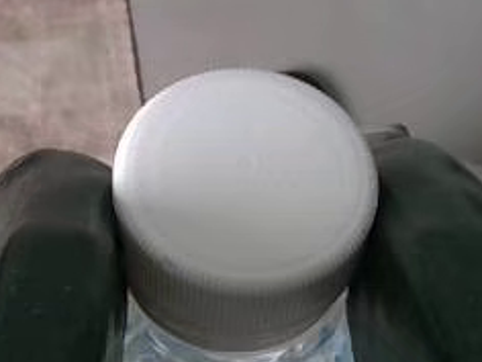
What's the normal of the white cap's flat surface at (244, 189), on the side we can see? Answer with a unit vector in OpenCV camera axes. [0.05, -0.48, -0.88]
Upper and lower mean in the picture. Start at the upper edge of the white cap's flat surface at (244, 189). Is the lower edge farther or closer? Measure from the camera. Closer.
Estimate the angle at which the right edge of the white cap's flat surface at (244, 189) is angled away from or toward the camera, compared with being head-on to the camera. Away by 3°.
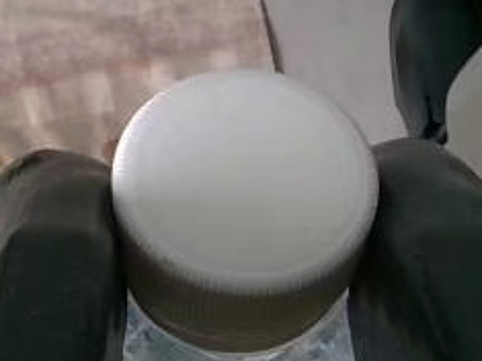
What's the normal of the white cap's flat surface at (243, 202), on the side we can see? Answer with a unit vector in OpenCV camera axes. [0.01, -0.39, -0.92]
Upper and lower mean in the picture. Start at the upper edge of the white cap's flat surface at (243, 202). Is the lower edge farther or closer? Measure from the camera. Closer.
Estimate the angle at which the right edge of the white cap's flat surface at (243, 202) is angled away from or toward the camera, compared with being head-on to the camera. Away by 1°.
